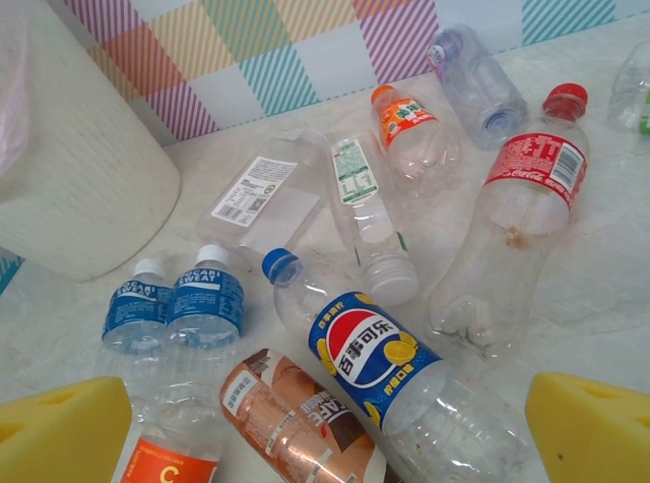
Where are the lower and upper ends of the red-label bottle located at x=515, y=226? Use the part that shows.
x=462, y=351 and x=575, y=84
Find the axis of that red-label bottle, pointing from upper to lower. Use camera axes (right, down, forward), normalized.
x=-0.49, y=0.81, z=-0.32
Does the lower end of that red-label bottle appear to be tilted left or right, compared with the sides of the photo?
Left
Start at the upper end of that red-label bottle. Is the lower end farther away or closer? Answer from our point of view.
Closer
